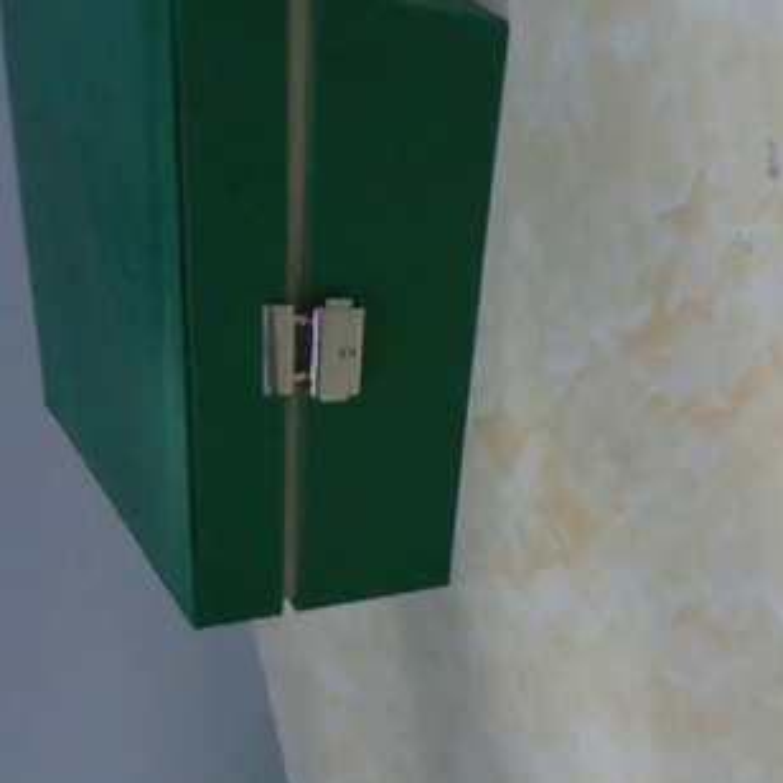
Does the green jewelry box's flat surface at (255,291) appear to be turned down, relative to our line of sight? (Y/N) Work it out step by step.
Normal (right, down, forward): [0.37, 0.45, -0.81]
Result: Y

